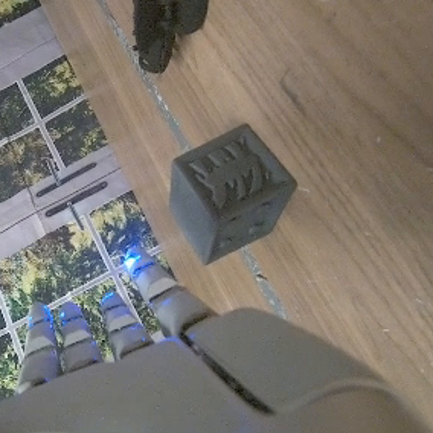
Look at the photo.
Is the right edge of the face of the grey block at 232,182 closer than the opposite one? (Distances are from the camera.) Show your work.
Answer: Normal (right, down, forward): [0.14, -0.53, -0.84]
Result: nope
